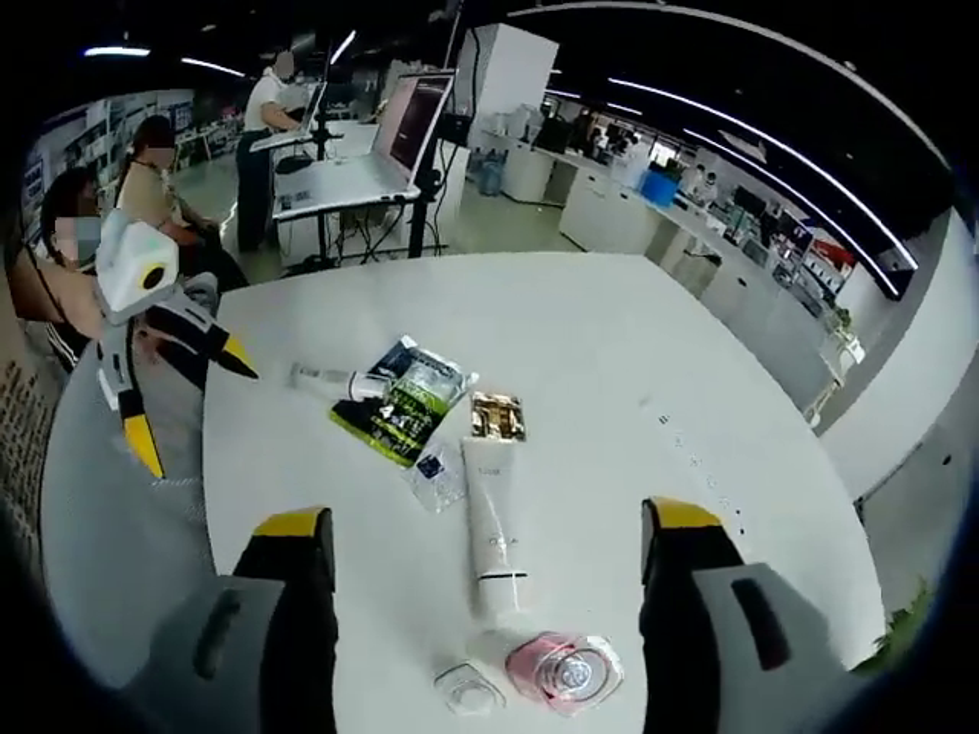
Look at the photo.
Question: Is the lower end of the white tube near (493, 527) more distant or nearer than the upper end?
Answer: Nearer

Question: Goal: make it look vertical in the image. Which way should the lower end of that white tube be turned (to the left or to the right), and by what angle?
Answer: Turn it to the left by 5°

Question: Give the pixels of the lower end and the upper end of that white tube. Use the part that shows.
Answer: (502, 616) and (485, 436)

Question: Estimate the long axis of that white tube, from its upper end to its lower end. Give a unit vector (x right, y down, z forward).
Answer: x=0.08, y=0.64, z=-0.77

